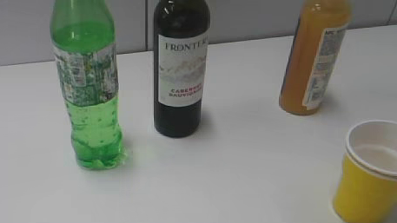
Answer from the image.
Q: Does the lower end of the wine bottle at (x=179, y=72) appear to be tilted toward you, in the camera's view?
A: No
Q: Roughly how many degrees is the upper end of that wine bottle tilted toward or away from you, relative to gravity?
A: Toward by 5°
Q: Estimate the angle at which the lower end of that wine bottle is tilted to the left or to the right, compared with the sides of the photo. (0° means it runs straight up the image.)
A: Left by 4°
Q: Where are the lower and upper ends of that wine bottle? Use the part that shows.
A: (x=175, y=137) and (x=184, y=0)
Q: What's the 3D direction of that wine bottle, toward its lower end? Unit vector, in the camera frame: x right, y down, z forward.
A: x=-0.08, y=0.76, z=0.65
